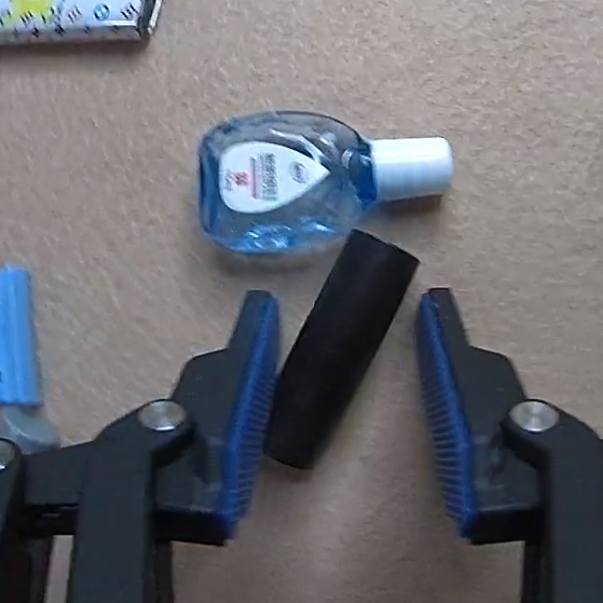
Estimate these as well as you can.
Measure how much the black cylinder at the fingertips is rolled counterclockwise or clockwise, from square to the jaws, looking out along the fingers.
25 deg clockwise.
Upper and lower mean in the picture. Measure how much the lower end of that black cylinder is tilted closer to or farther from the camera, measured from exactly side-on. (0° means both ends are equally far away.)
11 deg farther from the camera.
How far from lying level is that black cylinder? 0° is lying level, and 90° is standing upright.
4 deg.
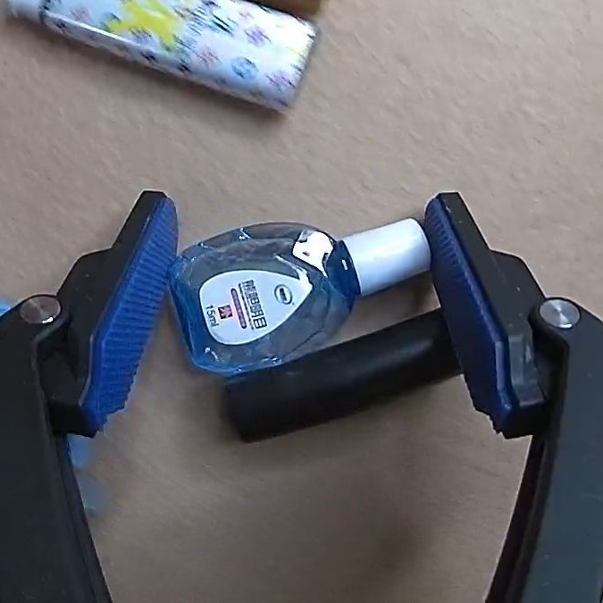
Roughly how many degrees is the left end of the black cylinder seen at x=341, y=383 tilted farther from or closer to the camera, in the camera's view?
0 deg.
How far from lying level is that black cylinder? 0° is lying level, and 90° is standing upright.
0 deg.
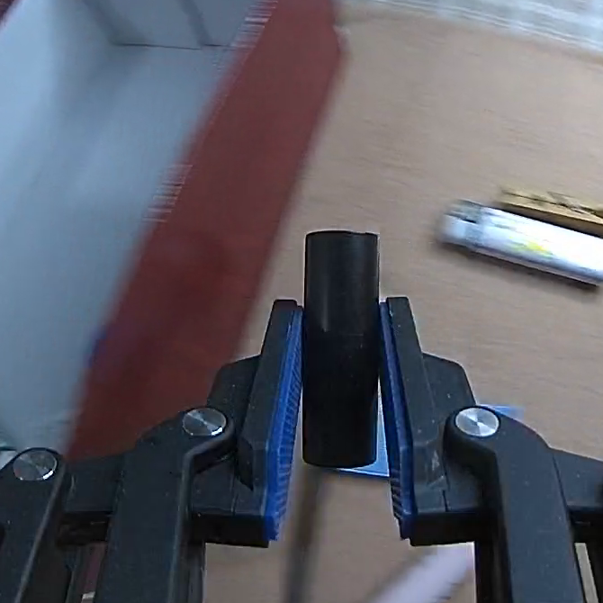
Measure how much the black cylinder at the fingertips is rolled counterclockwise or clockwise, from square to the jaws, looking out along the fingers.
1 deg counterclockwise.
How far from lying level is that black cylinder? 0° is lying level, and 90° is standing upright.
18 deg.
